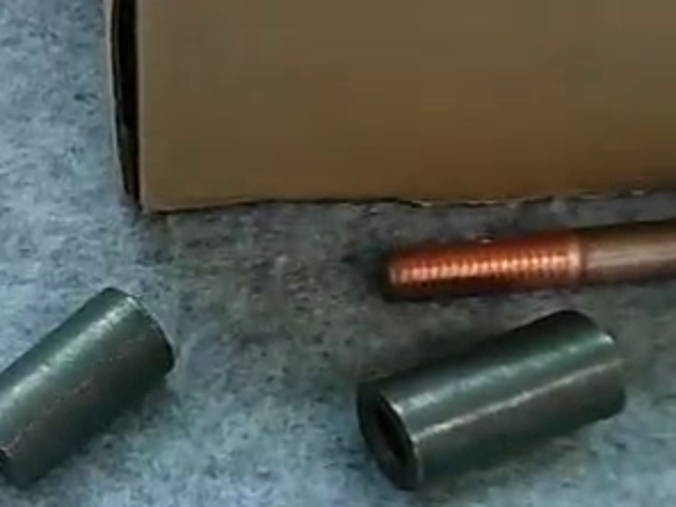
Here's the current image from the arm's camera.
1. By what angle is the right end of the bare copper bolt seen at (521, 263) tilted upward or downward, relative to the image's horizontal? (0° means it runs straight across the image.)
5 degrees upward
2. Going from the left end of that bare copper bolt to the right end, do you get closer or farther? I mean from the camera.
Farther
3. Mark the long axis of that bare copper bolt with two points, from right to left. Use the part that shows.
(675, 249) and (382, 276)
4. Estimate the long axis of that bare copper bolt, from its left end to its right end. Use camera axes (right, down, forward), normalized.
x=0.99, y=-0.08, z=0.13
